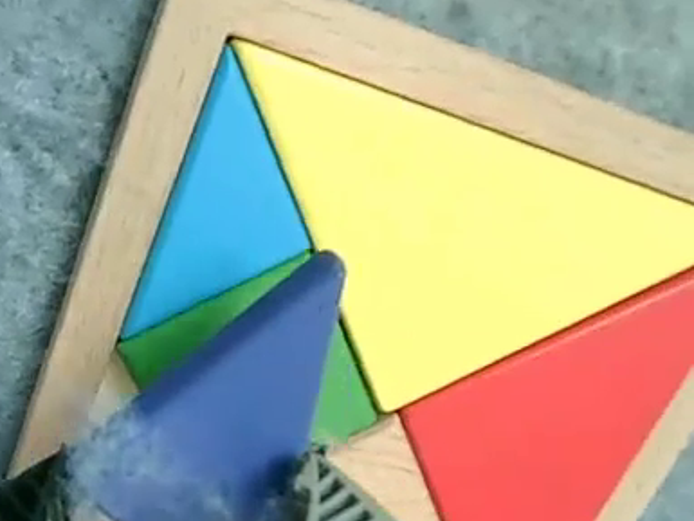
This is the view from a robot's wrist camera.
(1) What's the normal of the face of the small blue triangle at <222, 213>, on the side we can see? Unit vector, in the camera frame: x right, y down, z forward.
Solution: x=0.33, y=0.23, z=-0.92
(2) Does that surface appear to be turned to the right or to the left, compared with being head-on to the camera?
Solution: right
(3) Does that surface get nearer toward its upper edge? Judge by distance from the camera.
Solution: yes
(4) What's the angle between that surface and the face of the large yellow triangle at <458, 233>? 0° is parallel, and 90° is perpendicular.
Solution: 2°
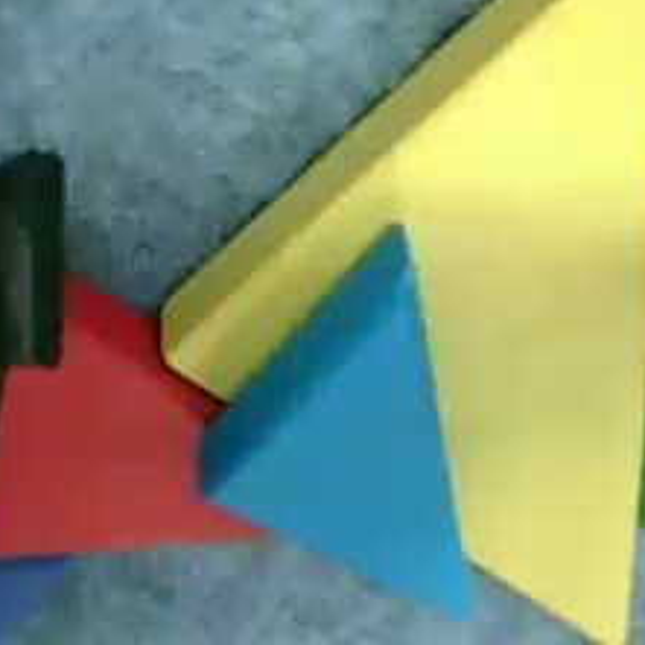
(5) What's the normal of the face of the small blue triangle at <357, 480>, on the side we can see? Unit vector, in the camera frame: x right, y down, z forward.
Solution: x=0.19, y=0.70, z=-0.69
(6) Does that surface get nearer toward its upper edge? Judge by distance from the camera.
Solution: yes
